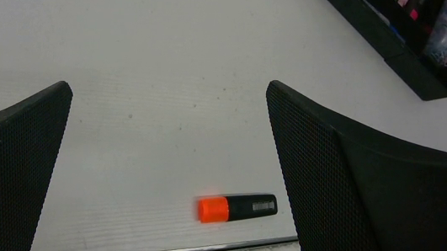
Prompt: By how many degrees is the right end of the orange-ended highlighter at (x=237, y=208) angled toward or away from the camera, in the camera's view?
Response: Away by 31 degrees

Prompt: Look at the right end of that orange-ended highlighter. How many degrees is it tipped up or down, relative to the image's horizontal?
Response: Up by 4 degrees

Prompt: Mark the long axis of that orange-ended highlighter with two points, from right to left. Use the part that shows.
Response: (x=276, y=205) and (x=198, y=211)

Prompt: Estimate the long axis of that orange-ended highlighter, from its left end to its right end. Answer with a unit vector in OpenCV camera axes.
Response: x=0.87, y=0.02, z=0.49

